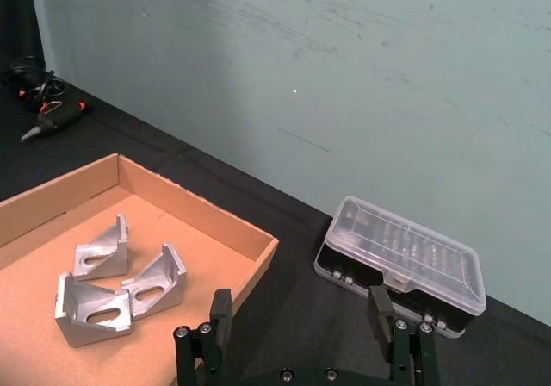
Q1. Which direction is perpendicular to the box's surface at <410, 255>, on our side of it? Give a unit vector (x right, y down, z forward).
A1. [0.24, -0.77, -0.60]

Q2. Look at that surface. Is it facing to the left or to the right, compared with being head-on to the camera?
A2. Right.

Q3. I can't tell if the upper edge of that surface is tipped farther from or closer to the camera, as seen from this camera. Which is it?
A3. Farther.

